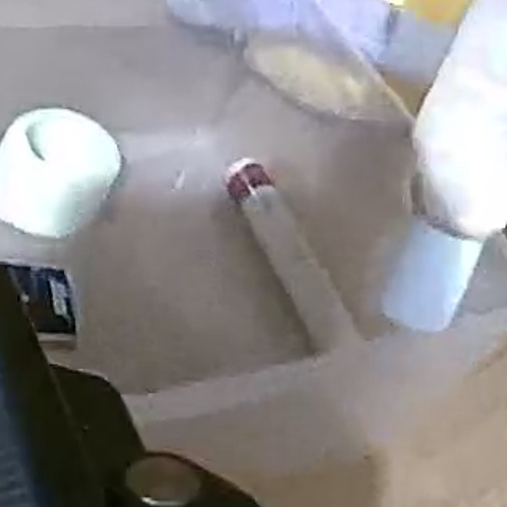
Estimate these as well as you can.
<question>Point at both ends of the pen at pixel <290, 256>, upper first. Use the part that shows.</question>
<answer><237, 162> and <340, 351></answer>
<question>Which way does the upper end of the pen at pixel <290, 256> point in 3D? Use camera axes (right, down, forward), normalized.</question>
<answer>x=-0.44, y=-0.79, z=0.43</answer>
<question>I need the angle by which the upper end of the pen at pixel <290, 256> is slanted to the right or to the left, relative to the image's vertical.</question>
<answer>To the left by 29°</answer>
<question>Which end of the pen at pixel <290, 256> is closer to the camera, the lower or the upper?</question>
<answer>The lower end</answer>
